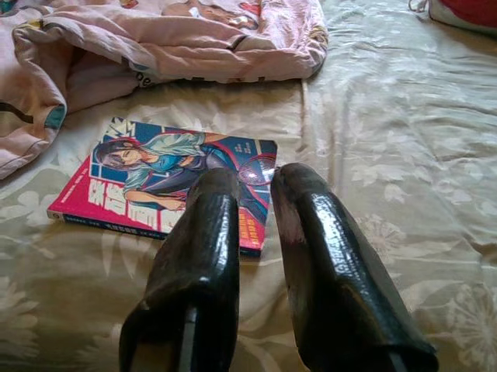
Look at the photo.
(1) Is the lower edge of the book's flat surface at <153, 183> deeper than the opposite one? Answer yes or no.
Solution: No
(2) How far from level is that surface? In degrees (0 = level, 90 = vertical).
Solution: 1 degree
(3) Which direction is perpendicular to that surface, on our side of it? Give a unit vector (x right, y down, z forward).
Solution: x=0.08, y=-0.66, z=-0.75
